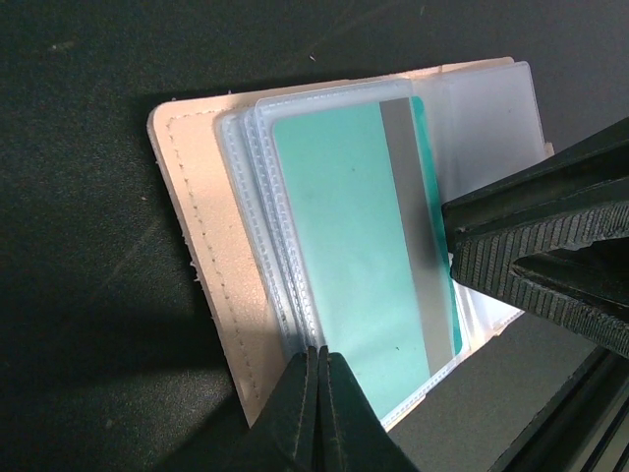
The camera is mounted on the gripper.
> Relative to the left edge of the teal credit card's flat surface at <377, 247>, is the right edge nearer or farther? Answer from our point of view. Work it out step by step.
Normal (right, down, forward): [0.55, 0.01, -0.83]
Result: farther
